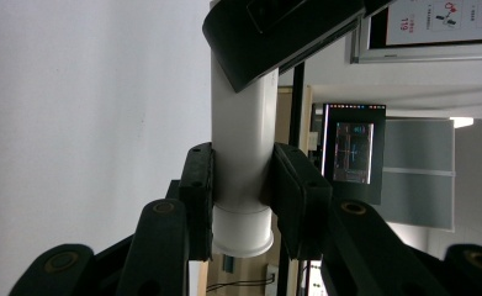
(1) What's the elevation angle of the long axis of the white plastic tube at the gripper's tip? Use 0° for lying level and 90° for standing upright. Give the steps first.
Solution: Ends: upper (247, 54); lower (238, 257)
Axis, lower to upper (right, down, forward): x=0.04, y=-0.96, z=-0.28
Up: x=0.96, y=0.07, z=-0.26
Result: 2°
